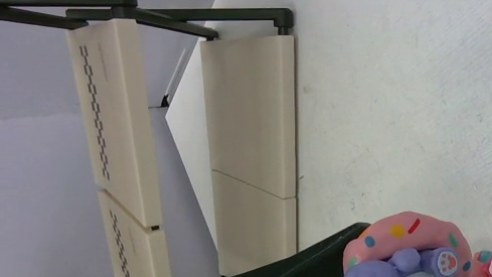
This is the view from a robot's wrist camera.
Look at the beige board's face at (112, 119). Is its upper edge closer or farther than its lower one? Closer
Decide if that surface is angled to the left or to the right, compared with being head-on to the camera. Left
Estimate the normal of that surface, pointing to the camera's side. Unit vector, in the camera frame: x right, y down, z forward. (-0.87, 0.11, -0.49)
